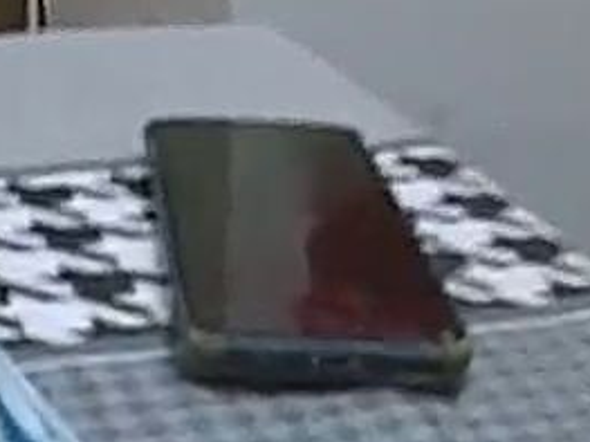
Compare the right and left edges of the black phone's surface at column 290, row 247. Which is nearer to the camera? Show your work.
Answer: Normal (right, down, forward): [0.08, -0.91, -0.40]
Result: Left.
